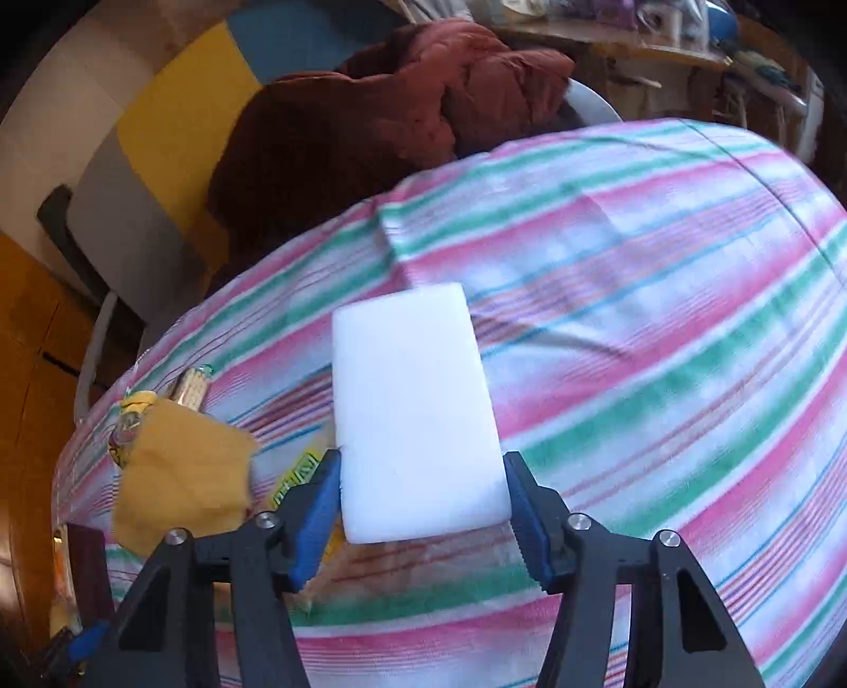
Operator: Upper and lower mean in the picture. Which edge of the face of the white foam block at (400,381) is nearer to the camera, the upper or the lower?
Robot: lower
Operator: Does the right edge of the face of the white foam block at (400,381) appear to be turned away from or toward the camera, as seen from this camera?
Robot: toward
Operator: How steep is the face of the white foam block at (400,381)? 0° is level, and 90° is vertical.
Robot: 12°
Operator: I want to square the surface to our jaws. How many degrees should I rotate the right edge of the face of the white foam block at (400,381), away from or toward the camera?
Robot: turn it away from the camera by 7°
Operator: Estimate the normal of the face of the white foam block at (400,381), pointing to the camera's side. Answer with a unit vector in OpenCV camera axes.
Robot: (-0.11, -0.53, -0.84)
